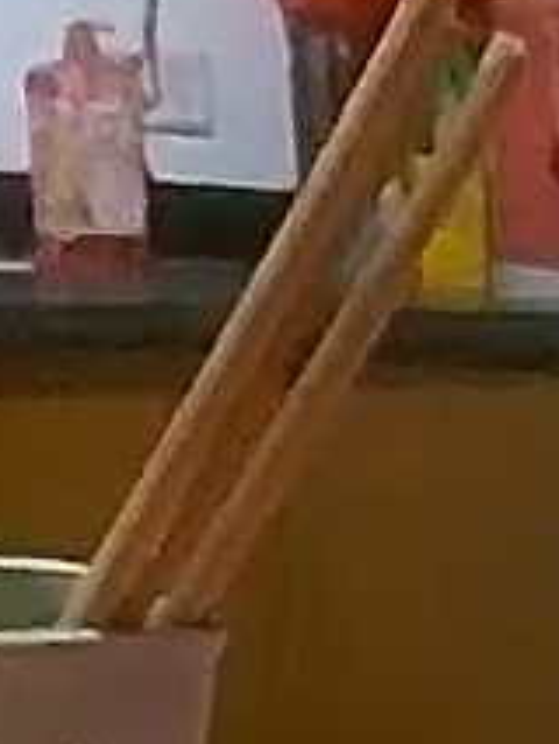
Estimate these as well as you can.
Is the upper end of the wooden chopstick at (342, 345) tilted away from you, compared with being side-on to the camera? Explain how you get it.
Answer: Ends: upper (513, 36); lower (156, 650)
Axis, lower to upper (right, down, forward): [0.52, -0.83, -0.18]
Result: Nope
